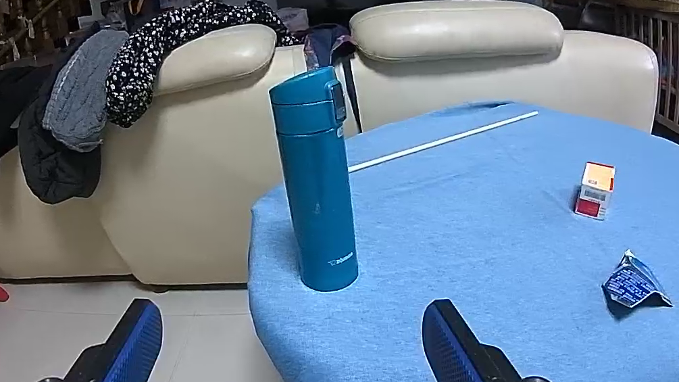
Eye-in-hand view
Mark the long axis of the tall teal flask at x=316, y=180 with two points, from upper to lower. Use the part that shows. x=300, y=70 and x=331, y=291
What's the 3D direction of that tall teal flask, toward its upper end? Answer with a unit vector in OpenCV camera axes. x=-0.10, y=-0.88, z=-0.47
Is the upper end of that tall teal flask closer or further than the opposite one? Closer.
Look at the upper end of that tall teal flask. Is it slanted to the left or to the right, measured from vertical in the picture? Left.
